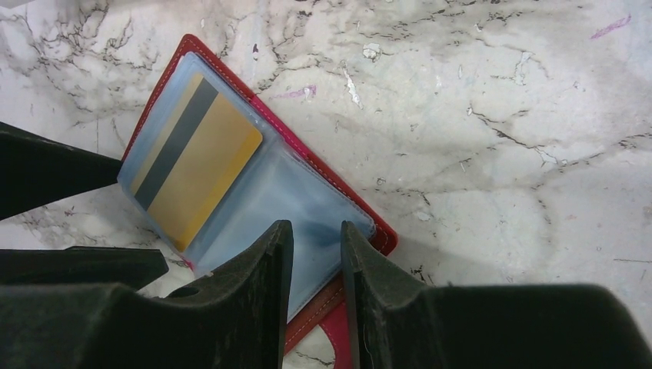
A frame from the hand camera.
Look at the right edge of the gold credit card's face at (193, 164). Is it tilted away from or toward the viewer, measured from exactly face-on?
Toward.

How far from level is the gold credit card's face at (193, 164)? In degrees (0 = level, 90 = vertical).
3 degrees.

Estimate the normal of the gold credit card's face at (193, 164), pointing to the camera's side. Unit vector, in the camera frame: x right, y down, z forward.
[-0.38, 0.07, -0.92]

